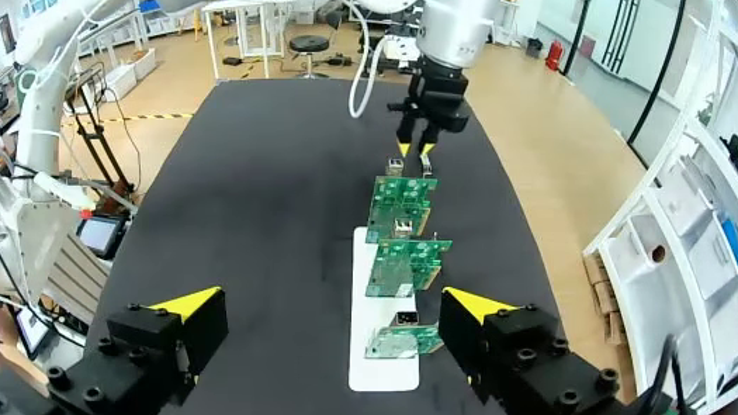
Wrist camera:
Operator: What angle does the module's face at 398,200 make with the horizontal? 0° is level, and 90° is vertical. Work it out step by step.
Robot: Normal (right, down, forward): [0.01, 0.76, -0.65]
Up: [0.09, -0.64, -0.77]
Result: 89 degrees
